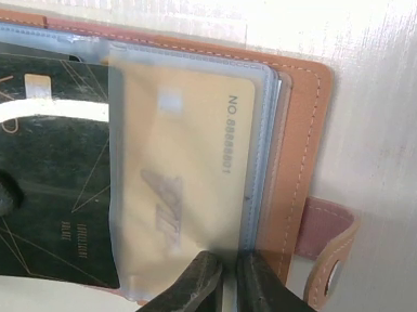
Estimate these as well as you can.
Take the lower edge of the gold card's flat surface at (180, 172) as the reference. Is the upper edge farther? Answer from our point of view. no
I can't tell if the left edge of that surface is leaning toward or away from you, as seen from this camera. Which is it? away from me
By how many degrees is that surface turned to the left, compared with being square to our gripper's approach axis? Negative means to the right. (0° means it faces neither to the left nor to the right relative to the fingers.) 12
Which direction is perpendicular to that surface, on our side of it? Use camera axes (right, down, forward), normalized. (-0.26, 0.24, -0.94)
